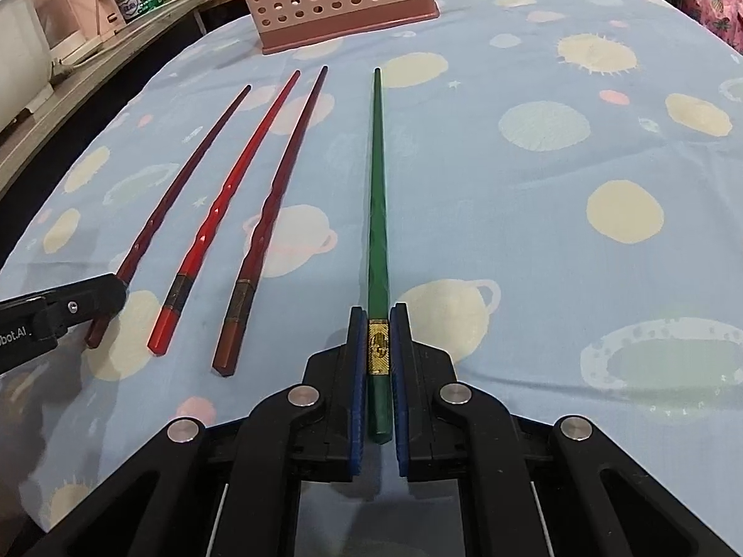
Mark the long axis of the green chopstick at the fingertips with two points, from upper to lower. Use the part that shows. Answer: (x=376, y=68) and (x=380, y=442)
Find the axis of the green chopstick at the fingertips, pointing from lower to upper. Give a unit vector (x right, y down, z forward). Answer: (0.01, -0.77, 0.63)
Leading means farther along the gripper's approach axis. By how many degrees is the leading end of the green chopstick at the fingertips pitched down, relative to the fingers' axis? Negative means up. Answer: -28
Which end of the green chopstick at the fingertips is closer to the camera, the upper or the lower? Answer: the lower end
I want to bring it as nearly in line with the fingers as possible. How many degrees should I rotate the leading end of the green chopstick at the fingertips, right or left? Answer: turn it 1° right
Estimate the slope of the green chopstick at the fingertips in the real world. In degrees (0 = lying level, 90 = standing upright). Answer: 4°
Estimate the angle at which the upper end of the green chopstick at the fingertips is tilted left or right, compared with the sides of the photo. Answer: 1° left
